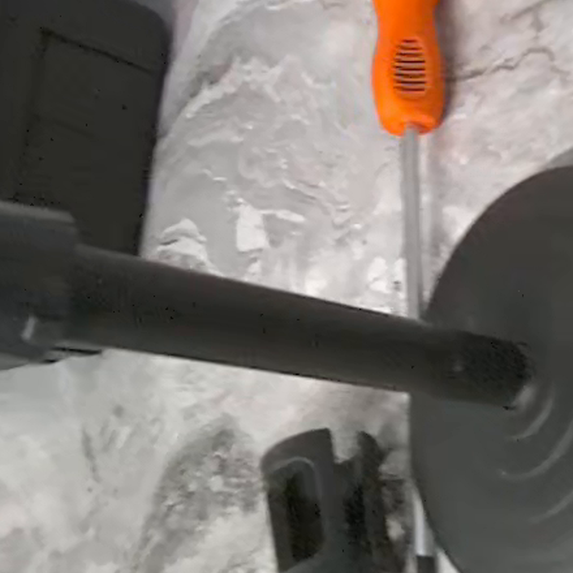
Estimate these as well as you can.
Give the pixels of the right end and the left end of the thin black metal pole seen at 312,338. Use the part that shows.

527,380 and 67,290

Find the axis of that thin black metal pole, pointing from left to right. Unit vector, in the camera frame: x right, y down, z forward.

[0.84, 0.19, 0.51]

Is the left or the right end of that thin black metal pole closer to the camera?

Left.

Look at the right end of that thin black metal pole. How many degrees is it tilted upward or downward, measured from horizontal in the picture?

Down by 11°.

